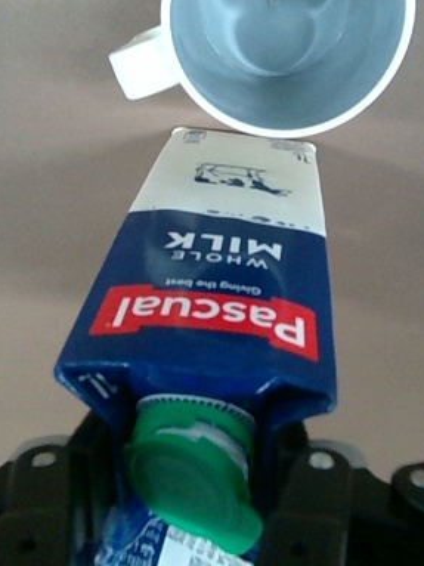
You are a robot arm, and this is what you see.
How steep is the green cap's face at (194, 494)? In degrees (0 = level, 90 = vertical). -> 16 degrees.
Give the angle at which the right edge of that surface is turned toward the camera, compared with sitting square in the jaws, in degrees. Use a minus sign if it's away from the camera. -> 18
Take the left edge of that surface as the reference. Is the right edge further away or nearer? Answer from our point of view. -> Nearer.
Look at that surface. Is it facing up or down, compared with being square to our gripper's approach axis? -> Down.
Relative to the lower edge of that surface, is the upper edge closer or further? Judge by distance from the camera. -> Closer.
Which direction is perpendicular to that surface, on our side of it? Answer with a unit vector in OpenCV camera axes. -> x=-0.34, y=0.44, z=-0.83
